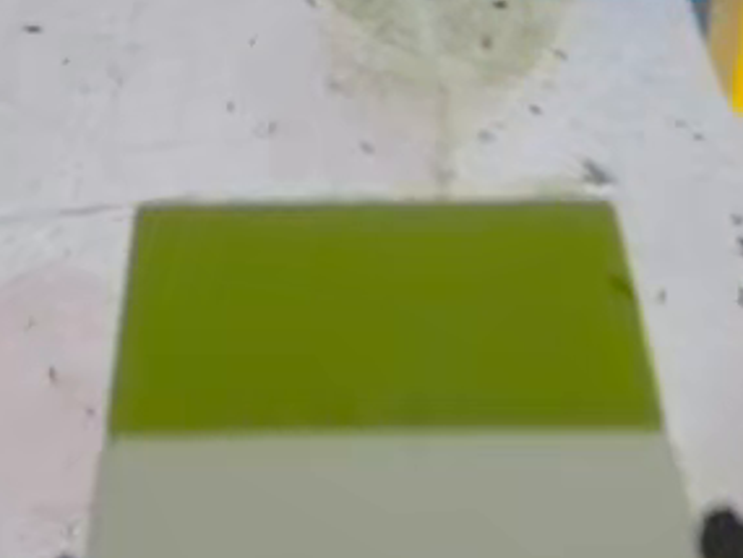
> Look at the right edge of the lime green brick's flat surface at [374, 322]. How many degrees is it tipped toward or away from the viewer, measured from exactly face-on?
1 degree toward
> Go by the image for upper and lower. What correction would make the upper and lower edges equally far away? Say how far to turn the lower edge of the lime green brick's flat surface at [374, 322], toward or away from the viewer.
Turn it 47 degrees away from the viewer
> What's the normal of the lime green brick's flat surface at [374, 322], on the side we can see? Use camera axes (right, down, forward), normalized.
(-0.01, -0.75, -0.66)
